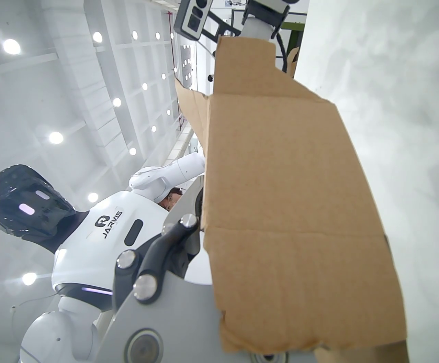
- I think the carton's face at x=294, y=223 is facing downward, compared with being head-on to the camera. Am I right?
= nope
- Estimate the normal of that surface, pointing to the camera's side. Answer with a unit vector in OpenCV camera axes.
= [0.04, -0.41, -0.91]
